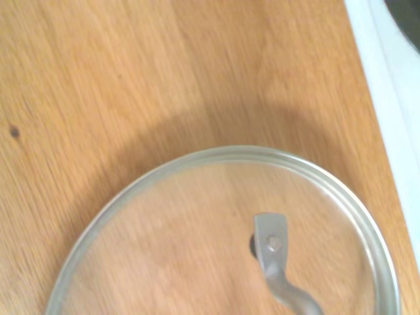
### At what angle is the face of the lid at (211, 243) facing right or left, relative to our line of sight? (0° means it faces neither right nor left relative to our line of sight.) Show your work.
Normal (right, down, forward): (0.36, -0.04, -0.93)
Result: 22 degrees right.

